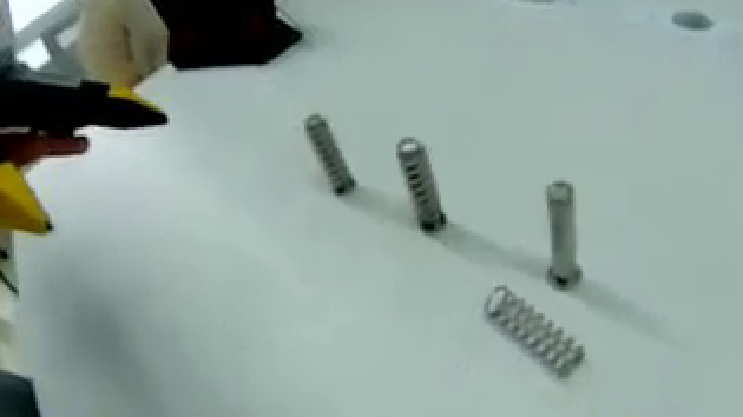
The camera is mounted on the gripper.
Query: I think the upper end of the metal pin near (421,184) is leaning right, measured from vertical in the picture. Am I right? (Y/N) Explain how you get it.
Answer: Ends: upper (407,138); lower (435,230)
Result: N
